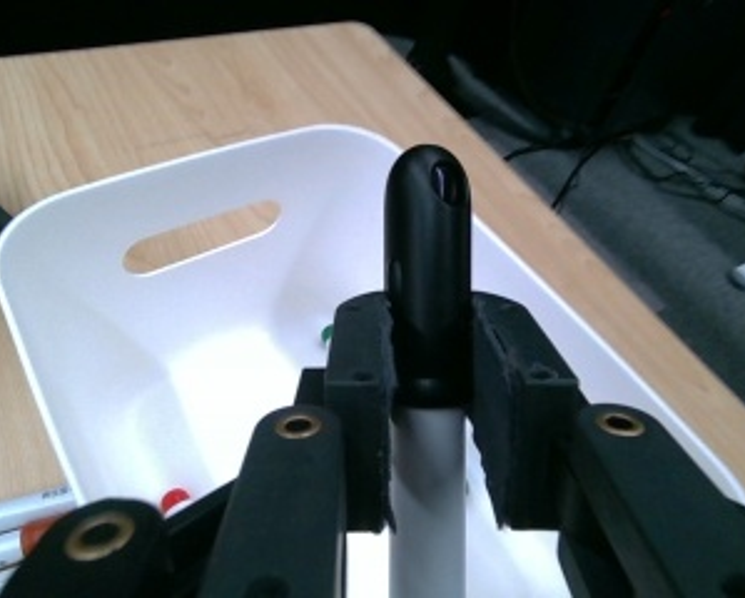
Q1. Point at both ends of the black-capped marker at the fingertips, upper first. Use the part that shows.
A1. 425,145 and 432,407

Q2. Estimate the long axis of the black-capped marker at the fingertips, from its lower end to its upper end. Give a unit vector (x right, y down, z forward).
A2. [-0.02, -1.00, 0.07]

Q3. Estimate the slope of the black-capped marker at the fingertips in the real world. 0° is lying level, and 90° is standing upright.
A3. 32°

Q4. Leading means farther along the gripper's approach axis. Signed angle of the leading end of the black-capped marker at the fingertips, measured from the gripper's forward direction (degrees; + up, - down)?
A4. 68

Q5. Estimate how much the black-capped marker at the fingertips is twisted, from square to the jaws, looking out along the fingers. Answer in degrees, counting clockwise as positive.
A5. -2

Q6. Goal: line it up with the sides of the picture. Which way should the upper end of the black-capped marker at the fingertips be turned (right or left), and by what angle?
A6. Turn it 2° right

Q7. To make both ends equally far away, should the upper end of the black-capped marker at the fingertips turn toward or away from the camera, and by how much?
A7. Turn it 6° toward the camera

